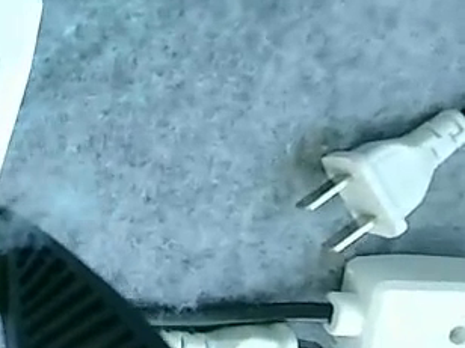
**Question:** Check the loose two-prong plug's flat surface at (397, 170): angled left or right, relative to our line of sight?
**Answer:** right

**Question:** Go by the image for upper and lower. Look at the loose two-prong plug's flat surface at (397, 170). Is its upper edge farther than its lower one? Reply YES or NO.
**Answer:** NO

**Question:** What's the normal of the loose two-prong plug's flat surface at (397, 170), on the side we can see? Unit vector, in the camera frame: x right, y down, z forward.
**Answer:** [0.50, 0.31, -0.81]

